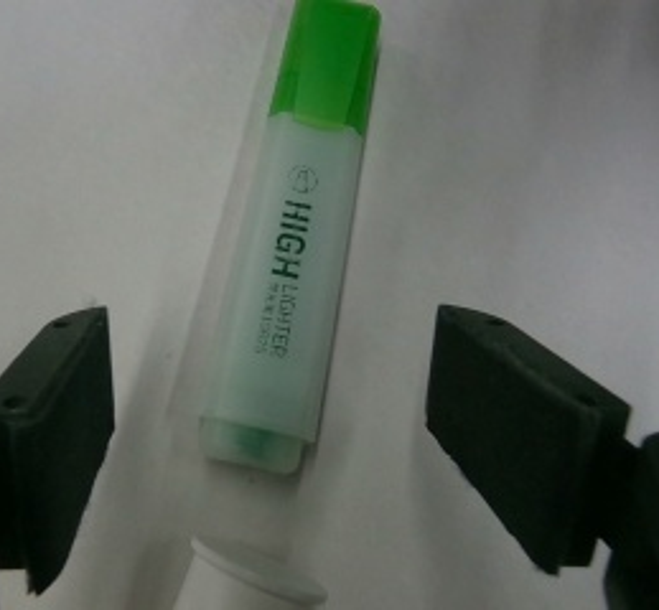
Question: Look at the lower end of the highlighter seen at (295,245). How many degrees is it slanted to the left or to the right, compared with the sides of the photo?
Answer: 11 deg to the left

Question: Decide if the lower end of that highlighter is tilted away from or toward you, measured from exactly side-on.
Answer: toward me

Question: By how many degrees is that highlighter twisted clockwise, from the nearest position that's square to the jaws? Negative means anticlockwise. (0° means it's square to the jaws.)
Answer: 14

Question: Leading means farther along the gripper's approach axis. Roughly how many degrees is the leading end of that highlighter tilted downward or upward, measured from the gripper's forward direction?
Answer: 55 deg upward

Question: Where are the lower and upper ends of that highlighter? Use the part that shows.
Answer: (253,467) and (341,0)

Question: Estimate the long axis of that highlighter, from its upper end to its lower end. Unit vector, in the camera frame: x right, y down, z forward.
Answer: (-0.15, 0.93, -0.33)

